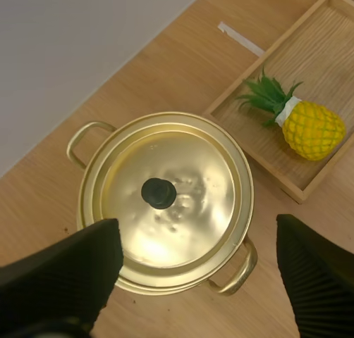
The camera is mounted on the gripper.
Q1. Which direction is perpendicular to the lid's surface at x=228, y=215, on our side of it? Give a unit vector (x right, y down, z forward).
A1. (-0.26, -0.22, -0.94)

